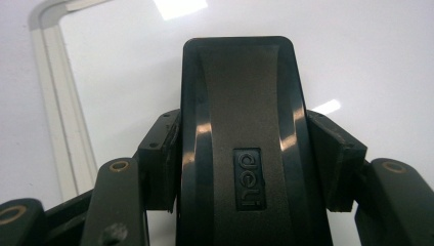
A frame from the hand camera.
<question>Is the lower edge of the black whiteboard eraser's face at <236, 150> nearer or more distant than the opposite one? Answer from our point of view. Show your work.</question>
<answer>Normal (right, down, forward): x=0.00, y=-0.41, z=-0.91
Result: nearer</answer>
